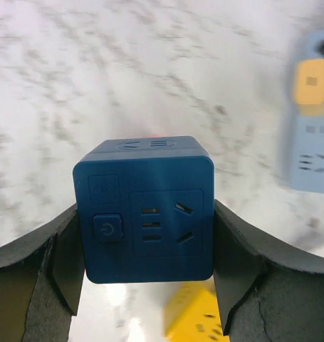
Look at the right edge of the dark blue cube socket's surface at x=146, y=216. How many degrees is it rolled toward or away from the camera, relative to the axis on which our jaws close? 0 deg
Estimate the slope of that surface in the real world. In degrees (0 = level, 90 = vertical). 12 deg
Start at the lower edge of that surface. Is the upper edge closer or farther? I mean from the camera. closer
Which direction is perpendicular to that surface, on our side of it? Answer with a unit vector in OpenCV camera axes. x=0.03, y=0.15, z=-0.99
